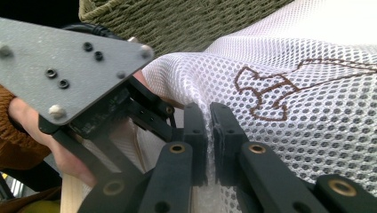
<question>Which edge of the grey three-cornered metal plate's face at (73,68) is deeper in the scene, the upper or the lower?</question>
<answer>upper</answer>
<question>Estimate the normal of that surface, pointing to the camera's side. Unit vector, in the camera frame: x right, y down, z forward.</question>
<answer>(0.34, -0.18, -0.92)</answer>
